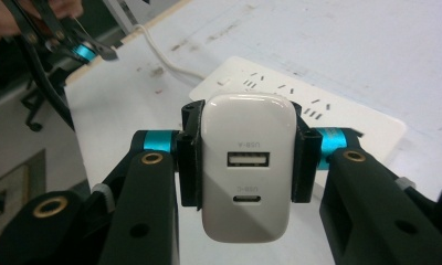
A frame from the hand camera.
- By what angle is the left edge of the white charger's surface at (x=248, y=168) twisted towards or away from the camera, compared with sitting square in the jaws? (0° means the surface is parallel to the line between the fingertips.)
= 2 degrees away
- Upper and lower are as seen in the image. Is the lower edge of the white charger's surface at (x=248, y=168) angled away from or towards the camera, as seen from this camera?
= away
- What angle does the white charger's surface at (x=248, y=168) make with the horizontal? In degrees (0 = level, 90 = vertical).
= 48 degrees
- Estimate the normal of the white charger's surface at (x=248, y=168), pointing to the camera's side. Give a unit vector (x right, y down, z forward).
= (-0.03, 0.16, -0.99)
